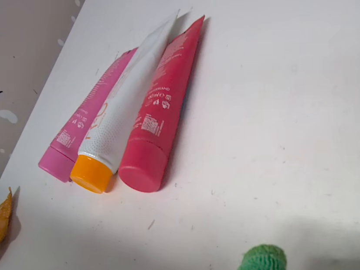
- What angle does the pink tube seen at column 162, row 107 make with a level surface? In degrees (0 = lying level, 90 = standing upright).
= 7°.
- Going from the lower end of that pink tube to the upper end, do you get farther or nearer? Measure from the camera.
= Farther.
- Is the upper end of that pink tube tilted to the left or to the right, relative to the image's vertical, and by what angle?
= Right by 20°.
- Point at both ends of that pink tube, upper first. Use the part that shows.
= column 197, row 11 and column 133, row 188
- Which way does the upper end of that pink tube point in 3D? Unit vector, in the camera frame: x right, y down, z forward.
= x=0.32, y=-0.79, z=0.51
